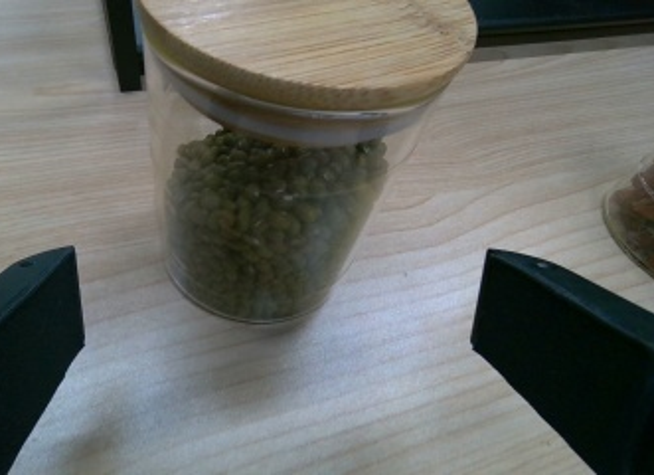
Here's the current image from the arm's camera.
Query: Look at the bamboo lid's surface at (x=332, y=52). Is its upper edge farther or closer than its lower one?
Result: farther
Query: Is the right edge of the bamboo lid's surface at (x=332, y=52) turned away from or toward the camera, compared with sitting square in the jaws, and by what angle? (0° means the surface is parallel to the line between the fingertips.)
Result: 5 degrees away from the camera
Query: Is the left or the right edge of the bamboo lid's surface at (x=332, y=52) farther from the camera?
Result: the right edge
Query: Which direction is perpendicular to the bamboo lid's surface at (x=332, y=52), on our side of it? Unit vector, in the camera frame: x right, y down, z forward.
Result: (0.26, -0.57, -0.78)
